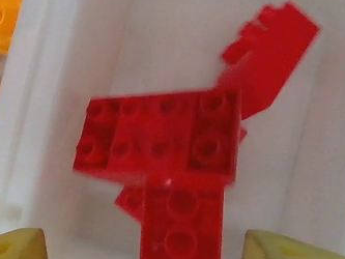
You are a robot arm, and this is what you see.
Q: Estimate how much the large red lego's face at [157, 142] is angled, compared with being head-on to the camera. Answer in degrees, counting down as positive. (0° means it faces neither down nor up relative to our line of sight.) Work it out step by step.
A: Normal (right, down, forward): (-0.40, -0.33, -0.86)
Result: -19
